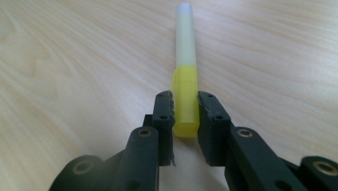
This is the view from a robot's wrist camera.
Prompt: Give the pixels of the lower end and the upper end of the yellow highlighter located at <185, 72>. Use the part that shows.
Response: <186, 137> and <185, 2>

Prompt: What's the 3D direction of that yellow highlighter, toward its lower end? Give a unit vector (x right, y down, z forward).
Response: (-0.04, 0.88, -0.47)

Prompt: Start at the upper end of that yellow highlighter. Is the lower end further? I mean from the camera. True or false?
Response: false

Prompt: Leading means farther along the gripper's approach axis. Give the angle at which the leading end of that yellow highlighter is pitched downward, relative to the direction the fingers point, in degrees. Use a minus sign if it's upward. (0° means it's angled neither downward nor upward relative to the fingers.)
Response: -44

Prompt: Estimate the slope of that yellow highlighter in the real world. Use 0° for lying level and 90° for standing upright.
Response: 4 deg

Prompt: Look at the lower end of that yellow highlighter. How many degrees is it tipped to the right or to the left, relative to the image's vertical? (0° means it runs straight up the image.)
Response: 1 deg right

